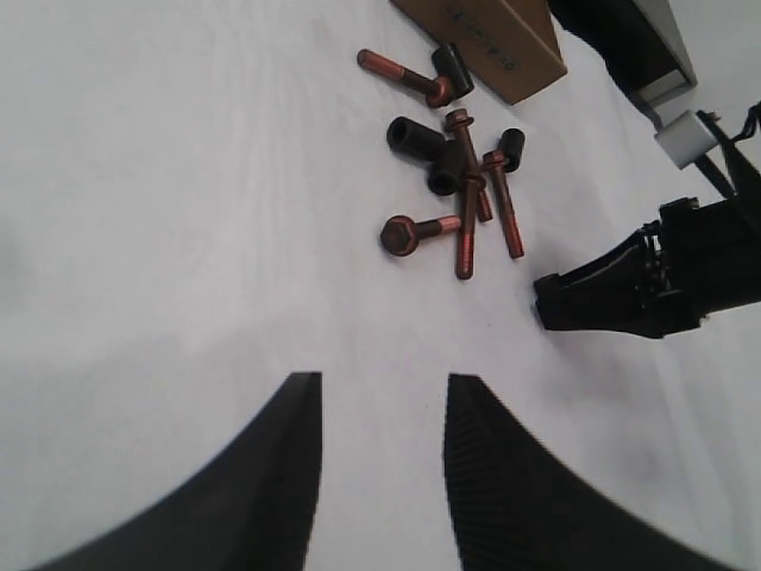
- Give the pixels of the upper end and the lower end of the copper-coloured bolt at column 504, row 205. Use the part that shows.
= column 491, row 151 and column 518, row 257
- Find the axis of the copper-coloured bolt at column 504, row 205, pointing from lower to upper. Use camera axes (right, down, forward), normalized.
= x=-0.21, y=-0.97, z=0.13
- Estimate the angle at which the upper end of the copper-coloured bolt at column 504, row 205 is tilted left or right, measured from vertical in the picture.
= 14° left.
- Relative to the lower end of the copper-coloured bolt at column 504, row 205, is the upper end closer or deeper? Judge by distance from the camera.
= Deeper.
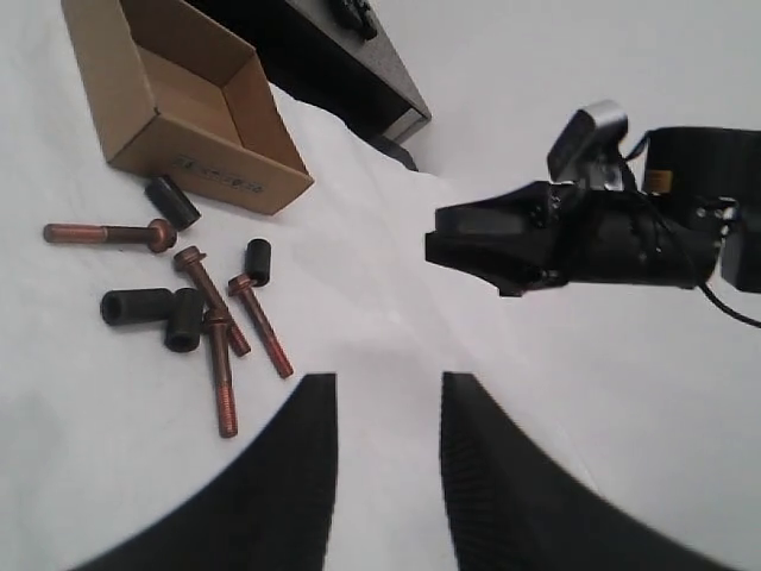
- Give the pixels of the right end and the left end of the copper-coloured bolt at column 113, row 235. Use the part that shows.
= column 176, row 236 and column 44, row 233
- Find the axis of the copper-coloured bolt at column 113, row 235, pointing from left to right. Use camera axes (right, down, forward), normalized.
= x=0.47, y=-0.06, z=0.88
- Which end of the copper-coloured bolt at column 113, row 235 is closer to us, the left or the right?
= The left end.
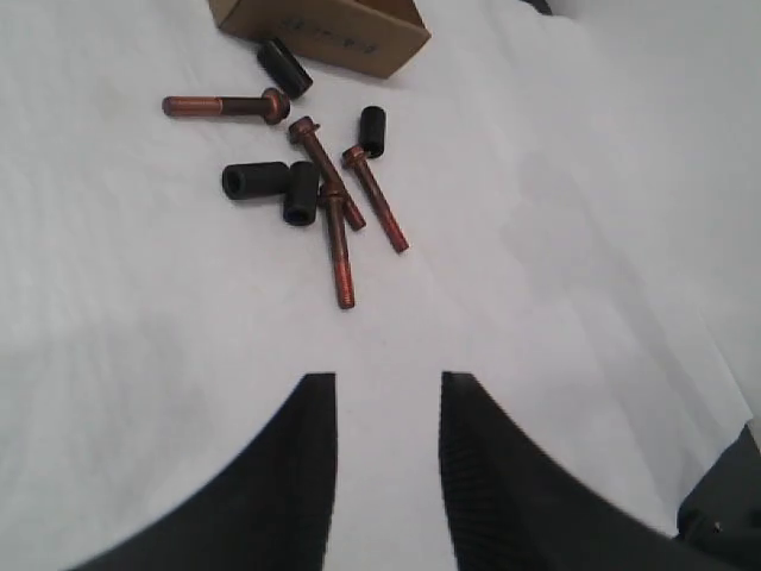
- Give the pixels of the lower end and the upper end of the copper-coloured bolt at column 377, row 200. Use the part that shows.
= column 403, row 251 and column 350, row 148
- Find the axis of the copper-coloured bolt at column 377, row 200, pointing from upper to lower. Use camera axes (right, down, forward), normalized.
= x=0.46, y=0.88, z=0.09
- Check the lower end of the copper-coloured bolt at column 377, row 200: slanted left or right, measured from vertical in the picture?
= Right.
